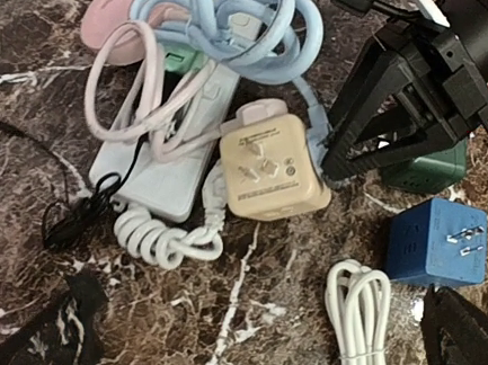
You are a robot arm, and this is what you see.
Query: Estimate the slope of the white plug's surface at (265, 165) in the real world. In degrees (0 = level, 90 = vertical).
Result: 29 degrees
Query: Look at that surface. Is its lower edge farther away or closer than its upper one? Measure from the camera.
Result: Closer
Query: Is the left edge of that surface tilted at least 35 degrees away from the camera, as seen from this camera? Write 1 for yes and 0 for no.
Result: 0
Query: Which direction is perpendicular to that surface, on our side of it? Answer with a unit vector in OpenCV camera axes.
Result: x=-0.35, y=-0.13, z=-0.93
